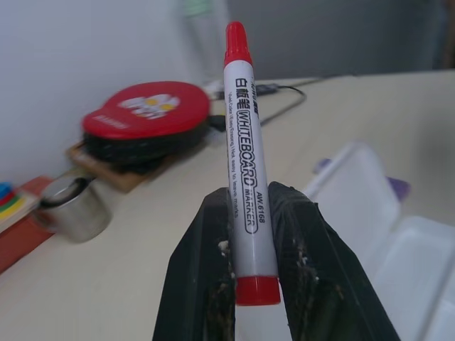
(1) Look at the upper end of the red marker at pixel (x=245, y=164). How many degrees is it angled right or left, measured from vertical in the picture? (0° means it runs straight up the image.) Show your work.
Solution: Ends: upper (x=234, y=22); lower (x=257, y=305)
Result: left by 5 degrees
